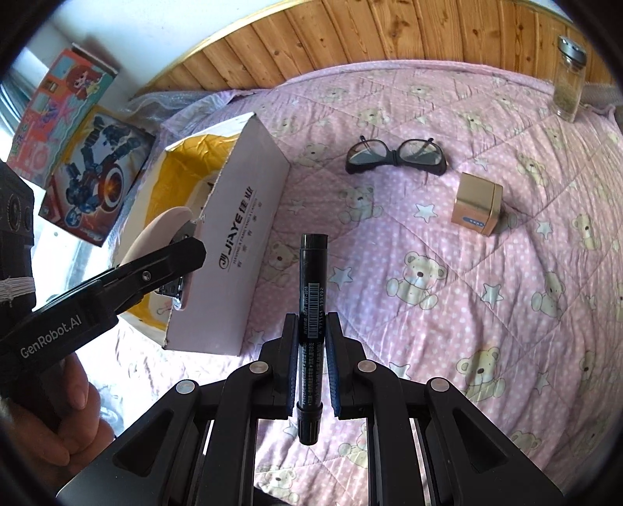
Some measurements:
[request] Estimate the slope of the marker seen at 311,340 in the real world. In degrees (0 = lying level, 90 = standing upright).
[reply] 18°
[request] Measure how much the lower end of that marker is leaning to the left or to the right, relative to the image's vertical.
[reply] 1° to the left
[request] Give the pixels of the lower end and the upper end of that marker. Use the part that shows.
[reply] 308,445 and 313,234
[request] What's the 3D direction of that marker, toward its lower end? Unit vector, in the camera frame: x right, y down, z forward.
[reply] [-0.02, 1.00, -0.07]
